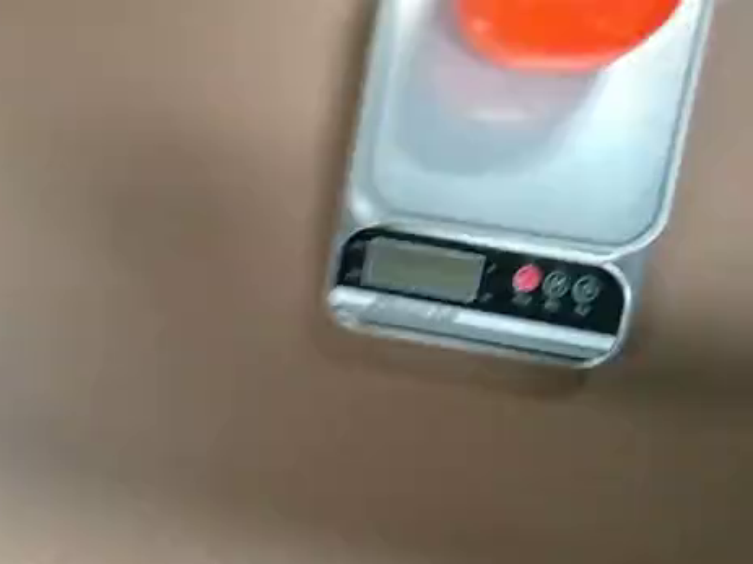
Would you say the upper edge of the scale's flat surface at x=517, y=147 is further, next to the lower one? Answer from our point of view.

Yes.

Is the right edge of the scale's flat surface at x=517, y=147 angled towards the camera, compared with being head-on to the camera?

No.

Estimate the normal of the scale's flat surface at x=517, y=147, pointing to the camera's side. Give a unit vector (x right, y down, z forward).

[0.16, -0.09, -0.98]

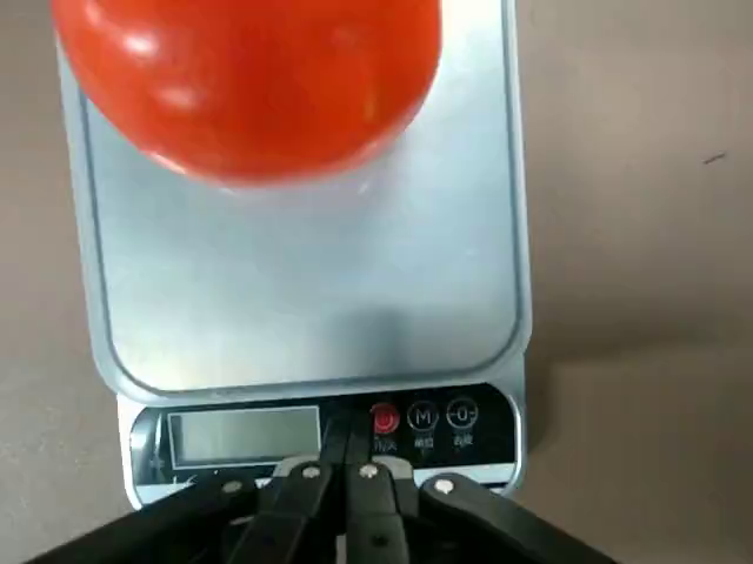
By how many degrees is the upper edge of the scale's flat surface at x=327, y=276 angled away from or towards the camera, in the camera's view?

2 degrees towards.

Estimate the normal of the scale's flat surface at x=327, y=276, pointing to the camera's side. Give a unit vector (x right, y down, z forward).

[0.04, 0.04, -1.00]

